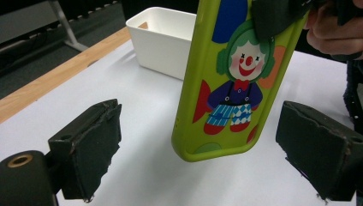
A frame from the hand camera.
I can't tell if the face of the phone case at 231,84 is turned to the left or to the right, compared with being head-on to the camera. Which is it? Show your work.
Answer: Normal (right, down, forward): [0.43, 0.40, -0.81]
Result: right
